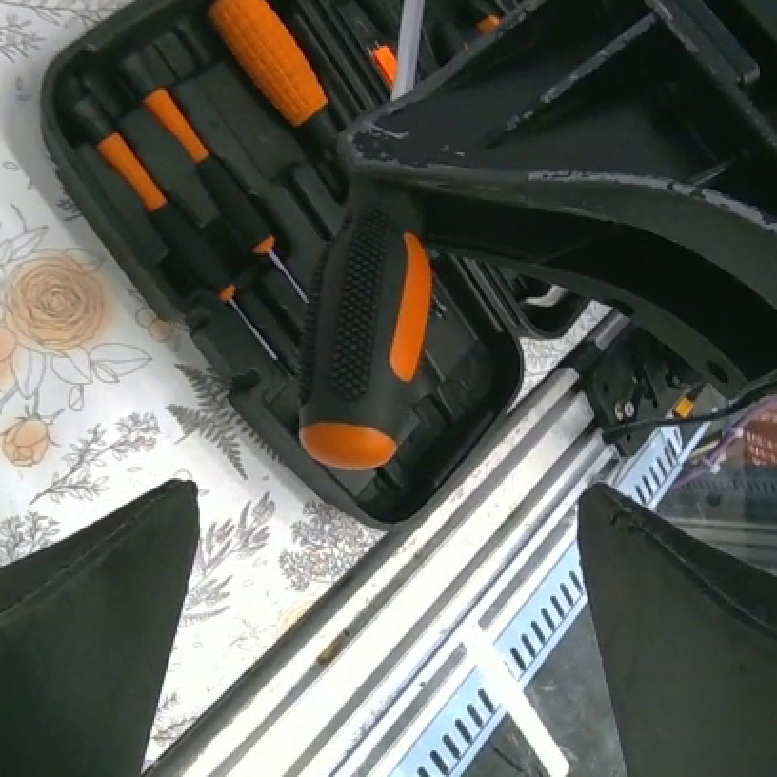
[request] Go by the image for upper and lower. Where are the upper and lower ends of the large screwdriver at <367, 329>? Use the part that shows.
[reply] <392, 186> and <344, 469>
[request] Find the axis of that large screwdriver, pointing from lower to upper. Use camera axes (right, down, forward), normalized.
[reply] [0.15, -0.94, 0.32]
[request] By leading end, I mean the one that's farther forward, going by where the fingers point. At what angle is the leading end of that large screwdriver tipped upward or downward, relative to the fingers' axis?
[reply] 22 degrees upward
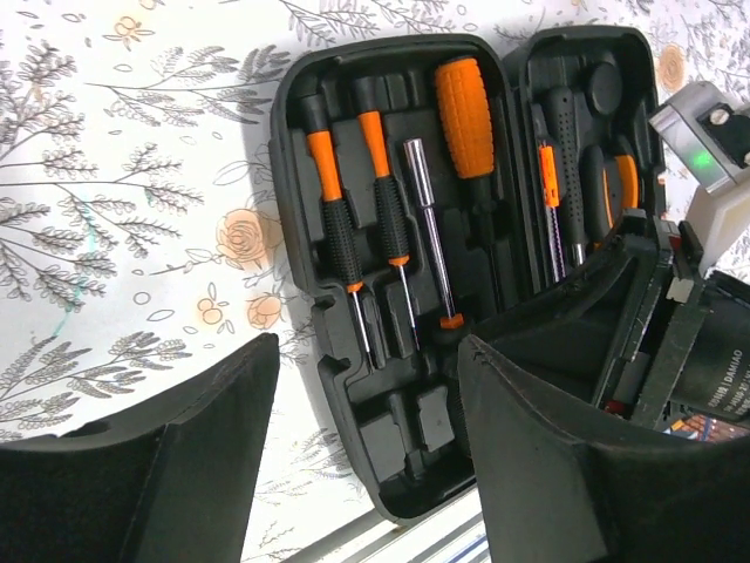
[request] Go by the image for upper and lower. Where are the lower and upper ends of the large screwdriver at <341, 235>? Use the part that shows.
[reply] <370, 366> and <309, 95>
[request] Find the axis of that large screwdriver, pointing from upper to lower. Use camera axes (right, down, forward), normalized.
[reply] [0.20, 0.96, 0.20]
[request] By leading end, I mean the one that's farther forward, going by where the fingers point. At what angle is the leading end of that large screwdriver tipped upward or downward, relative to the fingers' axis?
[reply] 52 degrees upward
